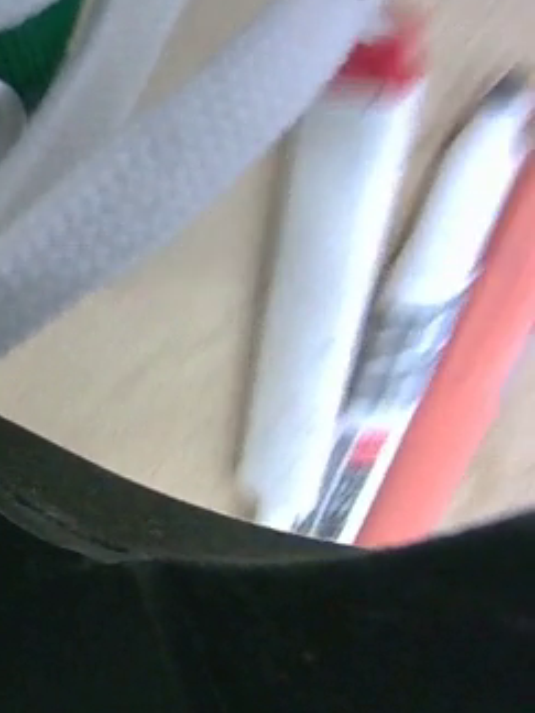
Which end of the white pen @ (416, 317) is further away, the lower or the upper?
Lower
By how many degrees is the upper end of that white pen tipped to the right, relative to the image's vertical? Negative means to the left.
22
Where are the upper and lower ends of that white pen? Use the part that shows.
(515, 75) and (325, 542)
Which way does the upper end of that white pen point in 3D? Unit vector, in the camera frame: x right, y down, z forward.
[0.24, -0.82, -0.52]
